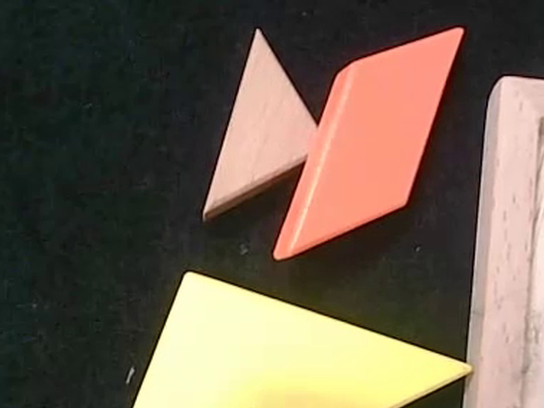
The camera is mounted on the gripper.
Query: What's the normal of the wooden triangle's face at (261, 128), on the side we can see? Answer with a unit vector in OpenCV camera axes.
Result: [0.00, -0.34, -0.94]
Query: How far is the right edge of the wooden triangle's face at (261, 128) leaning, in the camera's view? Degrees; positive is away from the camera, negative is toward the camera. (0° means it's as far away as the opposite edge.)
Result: -1
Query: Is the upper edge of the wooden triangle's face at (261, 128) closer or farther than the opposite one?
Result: Farther.
